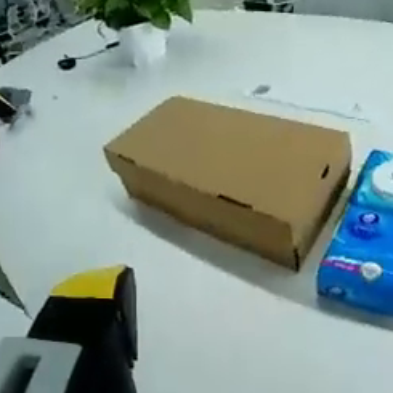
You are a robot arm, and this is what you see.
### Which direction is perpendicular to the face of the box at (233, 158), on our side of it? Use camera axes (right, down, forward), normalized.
x=-0.26, y=-0.68, z=-0.68

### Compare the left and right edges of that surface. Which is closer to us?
right

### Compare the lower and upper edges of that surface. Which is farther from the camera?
upper

